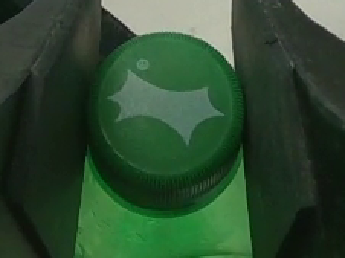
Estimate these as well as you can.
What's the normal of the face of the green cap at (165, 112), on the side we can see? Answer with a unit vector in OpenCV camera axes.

x=-0.04, y=-0.27, z=-0.96

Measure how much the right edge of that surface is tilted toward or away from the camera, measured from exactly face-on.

toward the camera by 3°

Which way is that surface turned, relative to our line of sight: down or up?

up

